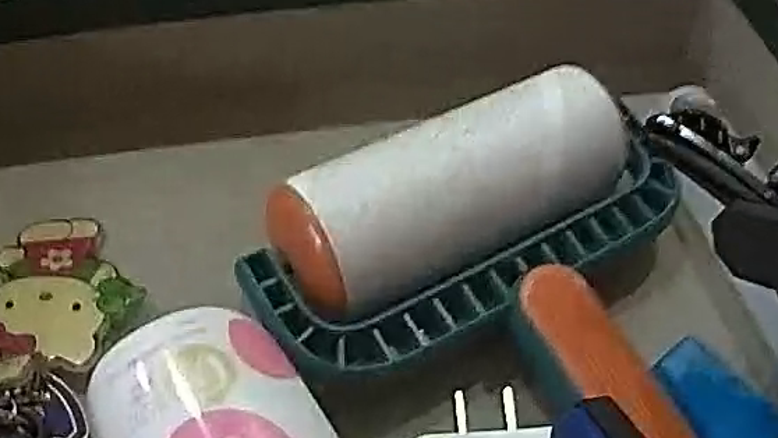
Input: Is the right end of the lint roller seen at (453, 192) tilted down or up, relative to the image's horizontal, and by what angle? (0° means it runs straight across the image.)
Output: Up by 26°
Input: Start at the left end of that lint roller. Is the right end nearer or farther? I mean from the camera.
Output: Farther
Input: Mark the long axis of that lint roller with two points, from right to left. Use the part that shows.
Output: (620, 107) and (283, 272)
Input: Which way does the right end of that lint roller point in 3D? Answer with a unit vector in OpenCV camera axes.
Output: (0.84, -0.39, 0.38)
